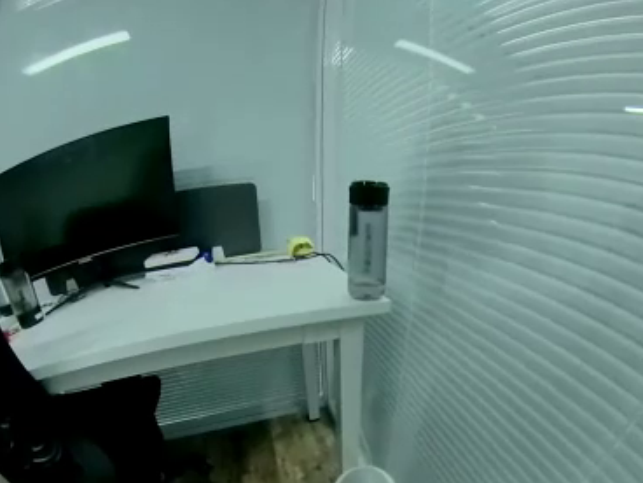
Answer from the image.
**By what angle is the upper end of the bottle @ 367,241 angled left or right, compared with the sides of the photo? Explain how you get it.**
Ends: upper 368,181; lower 366,298
Result: Right by 1°

